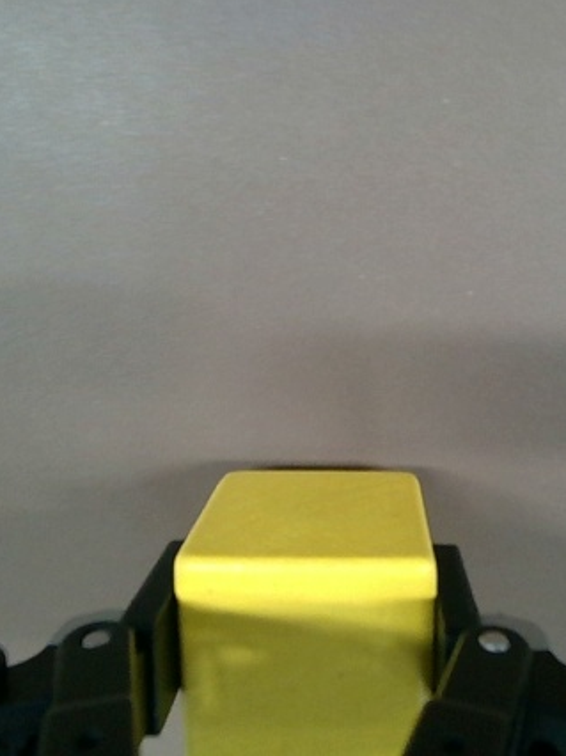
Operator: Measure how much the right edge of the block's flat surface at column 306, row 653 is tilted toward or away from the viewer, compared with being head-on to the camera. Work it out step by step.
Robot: Normal (right, down, forward): x=-0.09, y=0.19, z=-0.98
Result: toward by 3°
